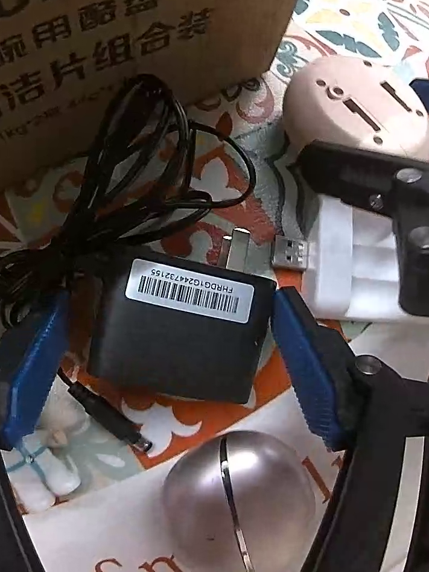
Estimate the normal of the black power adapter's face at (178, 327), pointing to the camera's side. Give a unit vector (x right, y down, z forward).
x=0.26, y=0.04, z=-0.96
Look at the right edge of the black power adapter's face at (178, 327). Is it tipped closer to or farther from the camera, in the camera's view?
Farther
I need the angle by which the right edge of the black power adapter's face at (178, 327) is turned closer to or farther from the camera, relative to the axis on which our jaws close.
Farther by 8°
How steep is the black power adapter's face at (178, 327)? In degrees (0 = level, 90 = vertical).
14°
